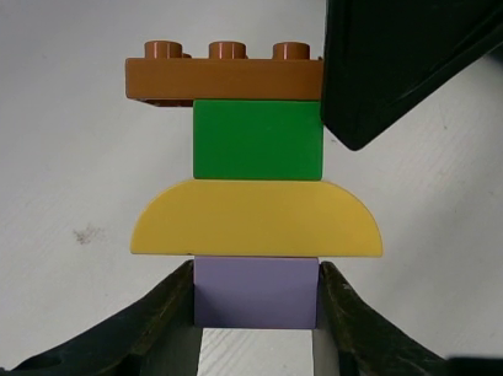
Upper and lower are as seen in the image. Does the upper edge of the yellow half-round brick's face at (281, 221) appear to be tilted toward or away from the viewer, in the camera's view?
Toward the viewer
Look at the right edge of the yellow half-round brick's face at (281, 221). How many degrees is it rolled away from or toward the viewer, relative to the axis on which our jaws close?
2° away from the viewer
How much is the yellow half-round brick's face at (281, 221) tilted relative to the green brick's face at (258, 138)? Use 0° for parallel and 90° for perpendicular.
4°
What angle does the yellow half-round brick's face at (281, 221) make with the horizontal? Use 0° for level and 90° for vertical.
26°
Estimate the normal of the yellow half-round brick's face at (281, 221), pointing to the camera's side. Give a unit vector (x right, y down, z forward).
(-0.02, 0.09, -1.00)
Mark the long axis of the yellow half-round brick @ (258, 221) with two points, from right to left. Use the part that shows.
(383, 221) and (131, 221)
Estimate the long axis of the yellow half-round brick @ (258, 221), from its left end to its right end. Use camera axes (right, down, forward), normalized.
(1.00, 0.00, -0.03)
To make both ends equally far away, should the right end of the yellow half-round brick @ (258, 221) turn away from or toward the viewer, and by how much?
Turn it 1° away from the viewer
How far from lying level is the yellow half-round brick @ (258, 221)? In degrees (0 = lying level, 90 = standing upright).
7°
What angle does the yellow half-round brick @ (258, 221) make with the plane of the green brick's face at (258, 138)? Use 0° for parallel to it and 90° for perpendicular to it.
1°
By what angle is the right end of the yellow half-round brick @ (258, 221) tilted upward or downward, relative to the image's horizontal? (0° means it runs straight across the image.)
0°
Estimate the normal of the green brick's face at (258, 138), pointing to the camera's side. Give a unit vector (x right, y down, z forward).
(-0.04, 0.02, -1.00)
